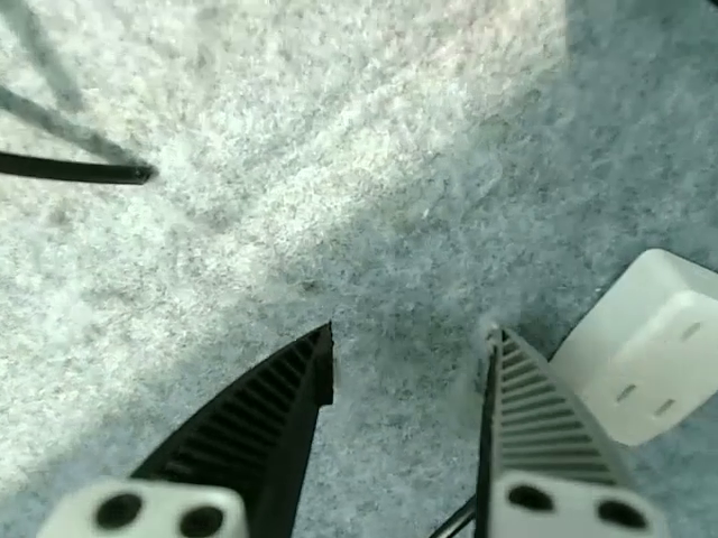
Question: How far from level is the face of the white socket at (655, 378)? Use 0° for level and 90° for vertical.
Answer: 8 degrees.

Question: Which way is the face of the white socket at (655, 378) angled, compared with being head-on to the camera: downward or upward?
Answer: Down.

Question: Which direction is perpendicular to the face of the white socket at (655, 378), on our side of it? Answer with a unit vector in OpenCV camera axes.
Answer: x=-0.15, y=0.53, z=-0.84

